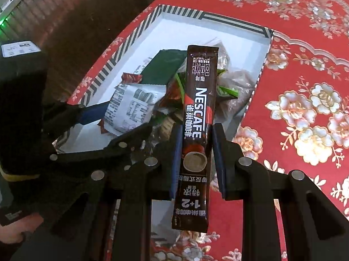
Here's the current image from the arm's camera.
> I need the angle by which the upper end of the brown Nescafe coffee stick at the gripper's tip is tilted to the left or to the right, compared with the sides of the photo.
4 degrees to the right
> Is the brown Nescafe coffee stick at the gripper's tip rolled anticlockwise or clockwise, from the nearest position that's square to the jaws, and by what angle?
5 degrees clockwise
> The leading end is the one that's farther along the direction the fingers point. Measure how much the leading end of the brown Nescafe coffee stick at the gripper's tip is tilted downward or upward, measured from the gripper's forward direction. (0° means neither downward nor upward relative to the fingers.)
54 degrees upward
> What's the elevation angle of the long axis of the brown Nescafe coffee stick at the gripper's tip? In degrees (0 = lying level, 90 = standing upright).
7 degrees
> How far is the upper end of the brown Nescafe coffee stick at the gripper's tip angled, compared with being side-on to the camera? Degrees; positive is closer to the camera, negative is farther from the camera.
-6
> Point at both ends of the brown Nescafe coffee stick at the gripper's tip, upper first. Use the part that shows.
(203, 45) and (189, 231)
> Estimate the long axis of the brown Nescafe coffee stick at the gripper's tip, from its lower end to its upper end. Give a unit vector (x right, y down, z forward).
[0.10, -0.99, 0.11]
